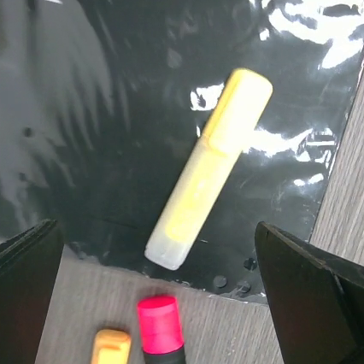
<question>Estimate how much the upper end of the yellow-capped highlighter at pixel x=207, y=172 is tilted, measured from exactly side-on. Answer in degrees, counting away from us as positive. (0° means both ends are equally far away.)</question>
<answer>-5</answer>
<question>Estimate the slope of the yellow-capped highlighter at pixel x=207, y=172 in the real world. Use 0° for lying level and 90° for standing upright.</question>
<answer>1°.</answer>
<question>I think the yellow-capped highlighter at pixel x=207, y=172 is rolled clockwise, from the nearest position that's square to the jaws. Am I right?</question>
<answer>Yes.</answer>
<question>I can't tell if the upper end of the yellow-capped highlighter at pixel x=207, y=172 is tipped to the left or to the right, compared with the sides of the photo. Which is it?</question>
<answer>To the right.</answer>
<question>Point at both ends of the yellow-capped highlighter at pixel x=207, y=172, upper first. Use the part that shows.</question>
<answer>x=257, y=73 and x=159, y=265</answer>
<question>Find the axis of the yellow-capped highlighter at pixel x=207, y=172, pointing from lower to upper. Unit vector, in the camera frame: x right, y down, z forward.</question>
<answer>(0.44, -0.89, -0.14)</answer>
